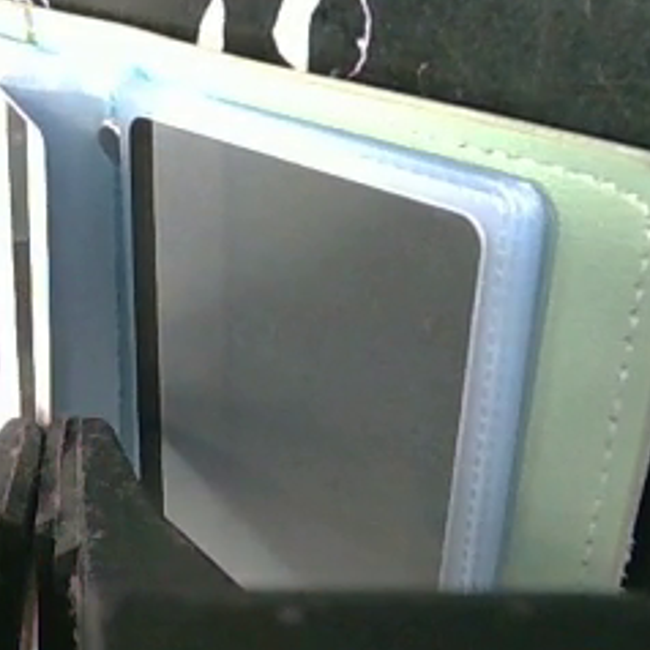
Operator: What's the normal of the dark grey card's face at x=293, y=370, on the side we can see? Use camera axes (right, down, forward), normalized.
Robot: x=-0.64, y=0.30, z=-0.71
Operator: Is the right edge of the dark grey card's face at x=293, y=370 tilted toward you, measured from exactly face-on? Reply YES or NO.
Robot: YES
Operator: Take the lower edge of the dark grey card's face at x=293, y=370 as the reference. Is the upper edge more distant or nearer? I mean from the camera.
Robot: nearer
